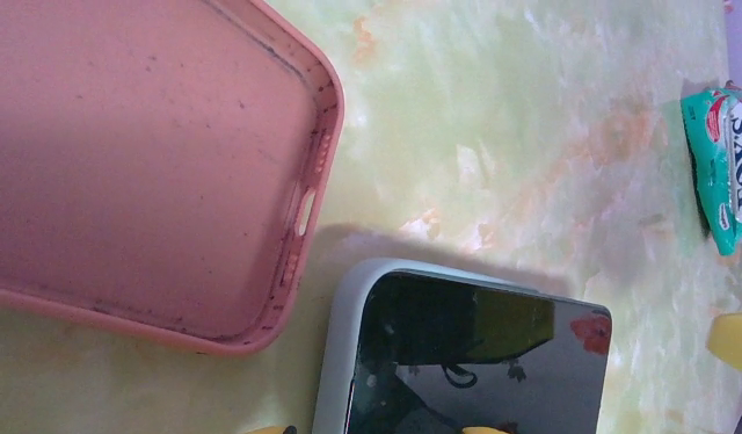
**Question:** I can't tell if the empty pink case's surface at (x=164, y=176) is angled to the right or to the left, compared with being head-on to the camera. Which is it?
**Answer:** Right

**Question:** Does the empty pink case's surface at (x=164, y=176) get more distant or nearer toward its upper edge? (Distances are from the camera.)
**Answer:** More distant

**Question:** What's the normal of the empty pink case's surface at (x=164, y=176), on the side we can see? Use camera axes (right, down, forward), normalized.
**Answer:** x=0.67, y=-0.14, z=-0.73

